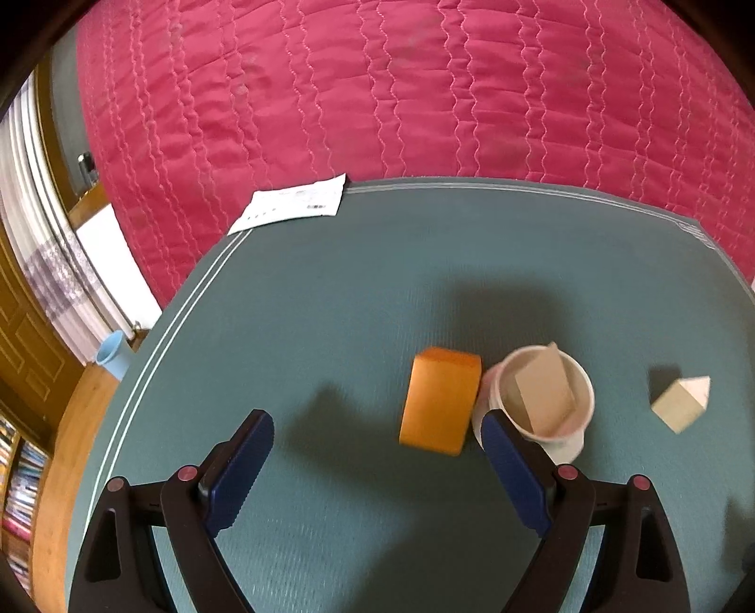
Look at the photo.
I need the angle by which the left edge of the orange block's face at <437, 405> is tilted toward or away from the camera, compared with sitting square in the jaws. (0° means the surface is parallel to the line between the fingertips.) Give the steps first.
Normal (right, down, forward): (-0.33, -0.03, -0.94)
Line between the fingertips: (1.00, 0.01, 0.00)
Result: 19° away.
